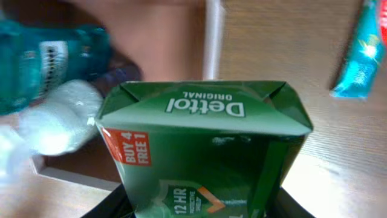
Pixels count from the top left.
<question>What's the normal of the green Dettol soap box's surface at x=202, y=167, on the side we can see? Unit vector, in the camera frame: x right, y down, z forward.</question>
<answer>(-0.08, 0.56, -0.82)</answer>
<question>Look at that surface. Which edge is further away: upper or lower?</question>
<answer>Lower.</answer>
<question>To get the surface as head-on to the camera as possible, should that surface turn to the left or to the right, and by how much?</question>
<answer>Turn it 4 deg right.</answer>
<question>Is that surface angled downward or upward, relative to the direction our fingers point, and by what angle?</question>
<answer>10 deg down.</answer>
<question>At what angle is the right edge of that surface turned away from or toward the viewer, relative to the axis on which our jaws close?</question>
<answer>4 deg toward.</answer>
